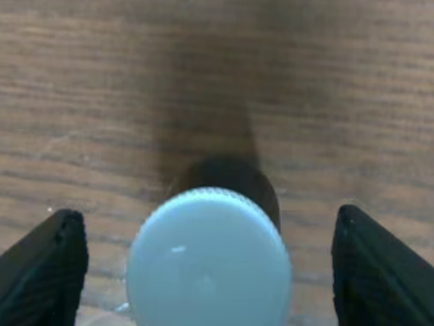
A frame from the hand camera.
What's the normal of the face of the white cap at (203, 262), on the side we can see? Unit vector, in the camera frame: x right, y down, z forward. x=0.01, y=0.08, z=-1.00
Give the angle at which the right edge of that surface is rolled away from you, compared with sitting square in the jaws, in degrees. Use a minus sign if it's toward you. -2
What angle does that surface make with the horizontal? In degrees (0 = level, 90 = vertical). 9 degrees
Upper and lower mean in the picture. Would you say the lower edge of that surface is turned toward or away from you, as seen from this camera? away from me
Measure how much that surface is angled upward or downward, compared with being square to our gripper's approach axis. upward by 33 degrees
